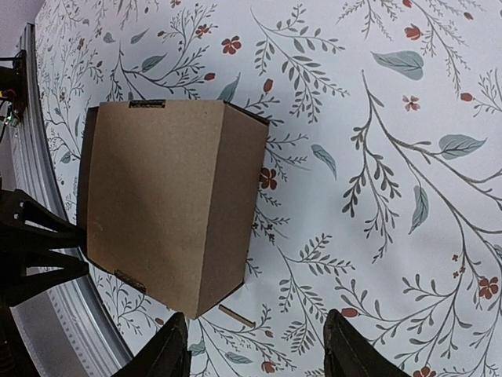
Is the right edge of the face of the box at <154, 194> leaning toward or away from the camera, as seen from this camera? toward
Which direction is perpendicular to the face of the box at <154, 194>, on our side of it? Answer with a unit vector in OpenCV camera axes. [-0.41, 0.03, -0.91]
